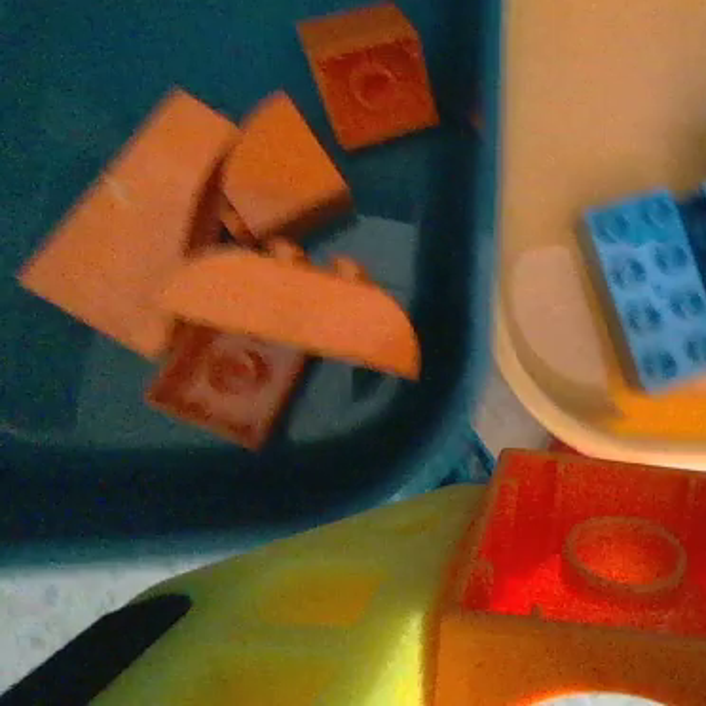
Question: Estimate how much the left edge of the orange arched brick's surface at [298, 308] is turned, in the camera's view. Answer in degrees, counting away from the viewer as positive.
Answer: 7

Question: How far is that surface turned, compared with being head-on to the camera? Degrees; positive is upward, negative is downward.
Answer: 6

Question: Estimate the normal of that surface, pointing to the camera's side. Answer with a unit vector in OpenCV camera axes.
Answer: [-0.06, -0.05, -1.00]

